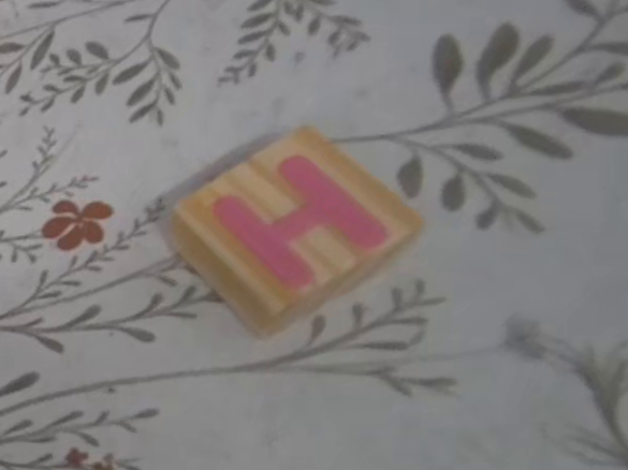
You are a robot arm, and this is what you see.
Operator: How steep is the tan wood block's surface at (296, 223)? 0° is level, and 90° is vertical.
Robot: 0°
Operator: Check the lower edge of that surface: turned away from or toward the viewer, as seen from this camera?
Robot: toward
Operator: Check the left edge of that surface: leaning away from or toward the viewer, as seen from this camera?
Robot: toward
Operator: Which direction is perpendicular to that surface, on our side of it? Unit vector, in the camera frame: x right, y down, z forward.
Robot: [0.20, -0.52, -0.83]
